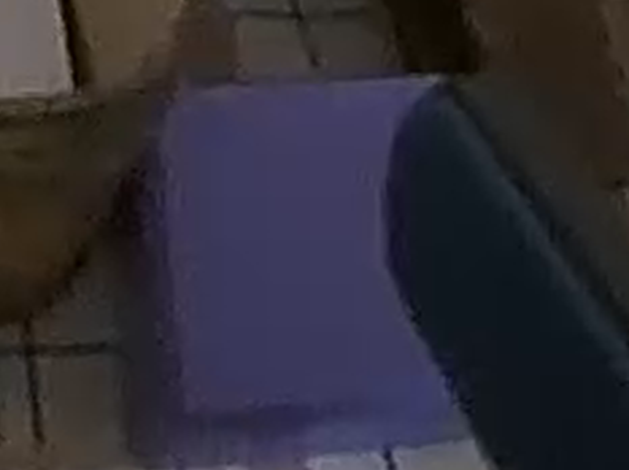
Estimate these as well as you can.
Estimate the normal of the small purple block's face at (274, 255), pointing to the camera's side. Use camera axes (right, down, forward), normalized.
[0.28, -0.38, -0.88]
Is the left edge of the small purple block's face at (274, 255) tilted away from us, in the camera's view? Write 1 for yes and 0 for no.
0
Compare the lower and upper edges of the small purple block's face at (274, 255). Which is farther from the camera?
upper
